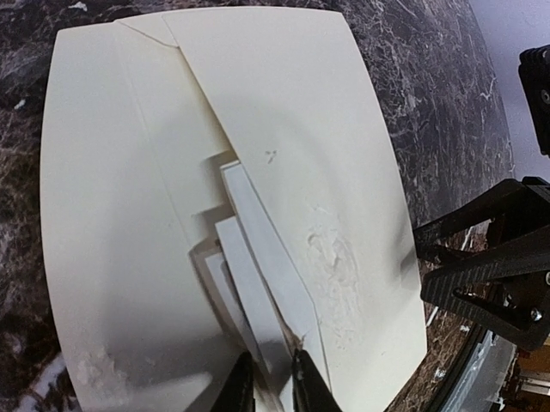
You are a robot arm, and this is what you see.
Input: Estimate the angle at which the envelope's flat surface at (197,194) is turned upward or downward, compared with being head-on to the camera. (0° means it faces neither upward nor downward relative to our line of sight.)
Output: Upward by 4 deg
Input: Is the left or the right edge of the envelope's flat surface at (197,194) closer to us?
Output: The left edge
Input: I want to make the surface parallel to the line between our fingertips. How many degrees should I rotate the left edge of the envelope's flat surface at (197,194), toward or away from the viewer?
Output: Turn it away from the viewer by 35 deg
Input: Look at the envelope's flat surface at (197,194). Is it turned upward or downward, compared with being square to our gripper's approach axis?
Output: Upward
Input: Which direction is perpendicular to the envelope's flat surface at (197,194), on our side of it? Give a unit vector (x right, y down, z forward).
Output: x=0.58, y=-0.04, z=-0.82
